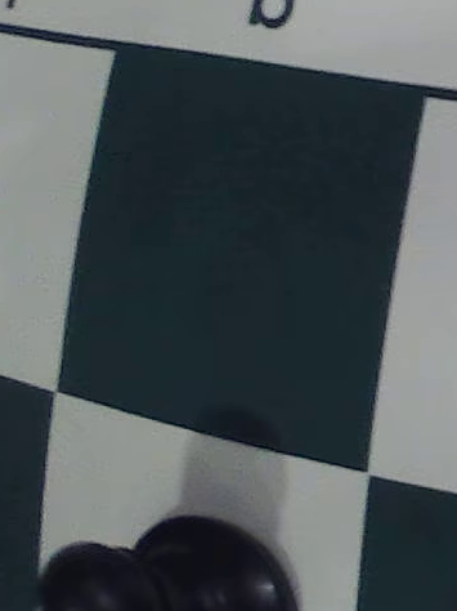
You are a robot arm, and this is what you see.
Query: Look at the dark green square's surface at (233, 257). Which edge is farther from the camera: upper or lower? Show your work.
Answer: Normal (right, down, forward): [-0.42, -0.16, -0.90]
Result: upper
